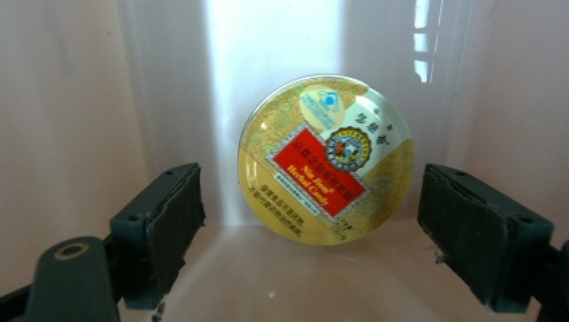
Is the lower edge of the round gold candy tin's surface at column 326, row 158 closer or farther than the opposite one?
Farther.
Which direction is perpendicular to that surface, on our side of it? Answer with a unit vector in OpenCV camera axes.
[0.01, 0.27, -0.96]
